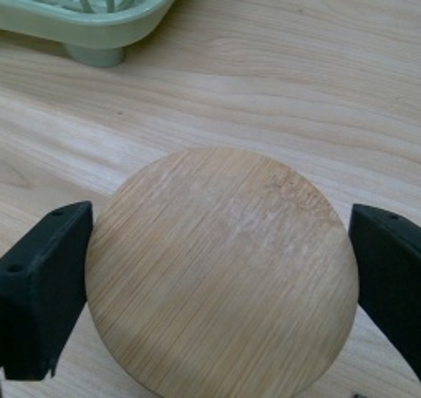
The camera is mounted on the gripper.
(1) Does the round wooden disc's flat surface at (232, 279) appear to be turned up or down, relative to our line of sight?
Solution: Up
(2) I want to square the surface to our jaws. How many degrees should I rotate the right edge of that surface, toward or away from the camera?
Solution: Turn it 1° toward the camera
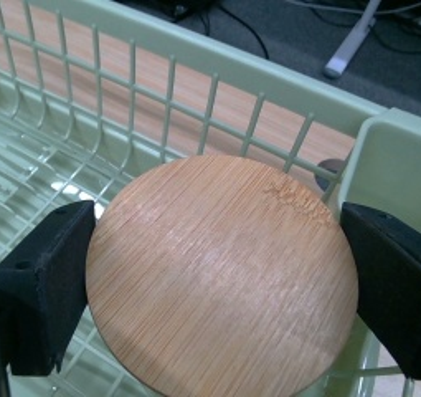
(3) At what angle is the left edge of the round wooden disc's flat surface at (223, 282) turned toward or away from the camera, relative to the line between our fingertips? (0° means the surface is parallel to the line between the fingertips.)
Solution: 2° toward
